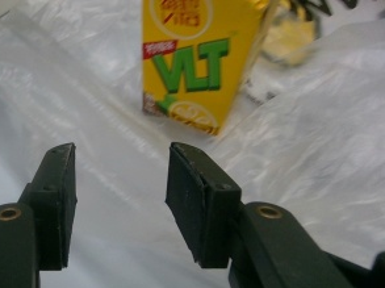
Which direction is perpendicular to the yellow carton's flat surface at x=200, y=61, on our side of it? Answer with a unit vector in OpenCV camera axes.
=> [-0.38, 0.70, -0.61]
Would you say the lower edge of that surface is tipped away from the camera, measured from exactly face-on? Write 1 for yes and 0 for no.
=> 1
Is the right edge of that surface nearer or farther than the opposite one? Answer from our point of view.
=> nearer
